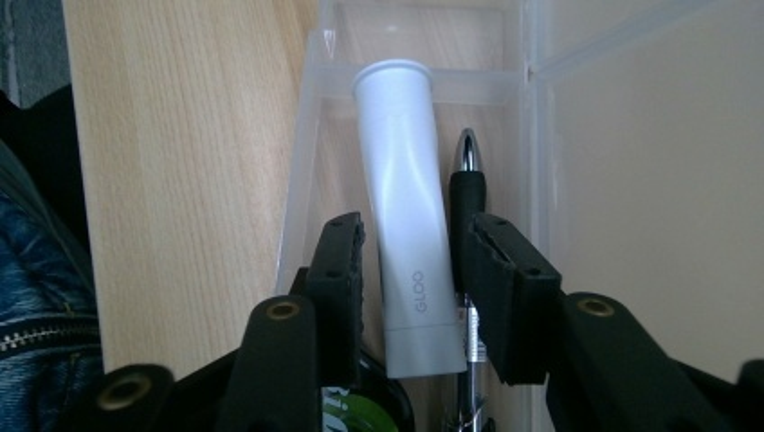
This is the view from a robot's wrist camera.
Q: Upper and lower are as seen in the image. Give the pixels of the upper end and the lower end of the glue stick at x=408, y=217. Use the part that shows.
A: x=387, y=59 and x=430, y=376
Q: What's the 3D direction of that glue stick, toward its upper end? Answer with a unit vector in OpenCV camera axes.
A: x=-0.12, y=-0.97, z=0.20
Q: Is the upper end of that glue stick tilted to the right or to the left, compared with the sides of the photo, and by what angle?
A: left by 8°
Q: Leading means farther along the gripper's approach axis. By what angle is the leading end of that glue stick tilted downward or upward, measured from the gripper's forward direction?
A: up by 60°
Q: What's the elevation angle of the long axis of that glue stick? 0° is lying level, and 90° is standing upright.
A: 1°
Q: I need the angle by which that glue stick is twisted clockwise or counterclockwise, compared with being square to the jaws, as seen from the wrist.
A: CCW by 8°
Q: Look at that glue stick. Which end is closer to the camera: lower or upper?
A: lower
